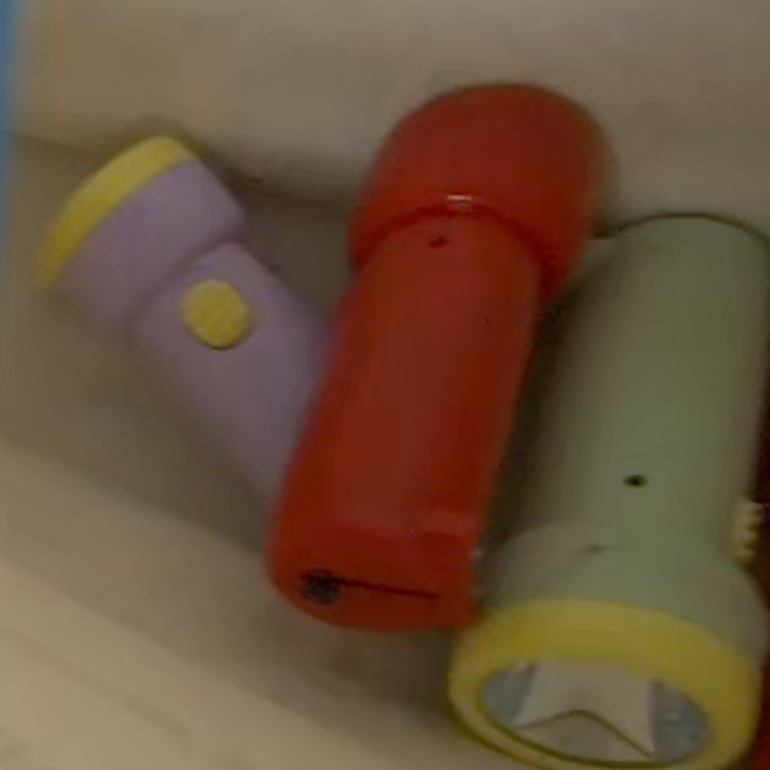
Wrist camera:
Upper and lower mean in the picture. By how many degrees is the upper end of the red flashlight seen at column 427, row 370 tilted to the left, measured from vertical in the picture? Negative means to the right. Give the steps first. Ends: upper column 506, row 85; lower column 355, row 628
Result: -16
